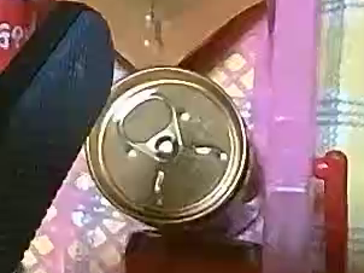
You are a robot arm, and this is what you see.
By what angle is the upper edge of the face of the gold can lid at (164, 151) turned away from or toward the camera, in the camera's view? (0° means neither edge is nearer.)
away from the camera by 6 degrees
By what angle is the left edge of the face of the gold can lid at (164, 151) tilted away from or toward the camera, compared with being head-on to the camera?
away from the camera by 13 degrees
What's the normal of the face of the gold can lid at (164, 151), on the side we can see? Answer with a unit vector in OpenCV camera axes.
x=-0.21, y=-0.12, z=-0.97
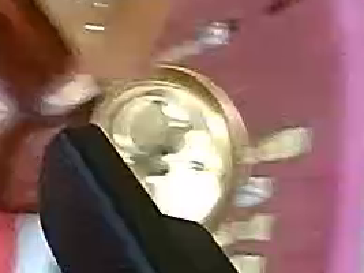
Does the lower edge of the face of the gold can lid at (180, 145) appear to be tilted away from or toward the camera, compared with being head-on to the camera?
toward the camera
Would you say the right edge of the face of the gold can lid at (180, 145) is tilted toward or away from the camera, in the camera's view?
away from the camera
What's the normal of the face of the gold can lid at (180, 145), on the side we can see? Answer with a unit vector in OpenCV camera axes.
x=0.55, y=-0.15, z=-0.83
